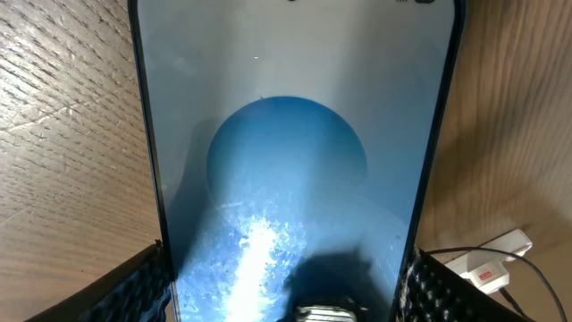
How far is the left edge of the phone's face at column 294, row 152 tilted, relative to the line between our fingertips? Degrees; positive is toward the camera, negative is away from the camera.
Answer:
-2
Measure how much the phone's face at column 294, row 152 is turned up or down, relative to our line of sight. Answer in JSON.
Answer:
{"direction": "down", "degrees": 17}
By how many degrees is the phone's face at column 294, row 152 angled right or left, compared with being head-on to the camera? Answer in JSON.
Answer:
{"direction": "left", "degrees": 1}
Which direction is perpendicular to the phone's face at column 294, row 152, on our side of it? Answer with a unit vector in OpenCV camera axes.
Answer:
(-0.05, 0.32, -0.94)
